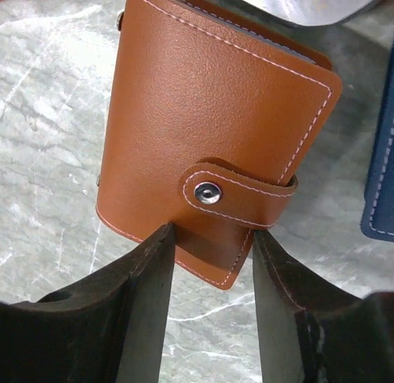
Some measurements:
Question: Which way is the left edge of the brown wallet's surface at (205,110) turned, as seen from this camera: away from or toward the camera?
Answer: away from the camera

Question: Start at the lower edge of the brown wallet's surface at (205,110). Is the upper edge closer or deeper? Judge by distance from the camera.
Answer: closer

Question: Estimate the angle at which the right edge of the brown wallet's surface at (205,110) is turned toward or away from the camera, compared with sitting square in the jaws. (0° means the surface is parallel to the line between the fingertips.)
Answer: 14° toward the camera

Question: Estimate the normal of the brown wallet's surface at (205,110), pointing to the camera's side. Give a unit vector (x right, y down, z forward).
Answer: (-0.32, 0.50, -0.81)

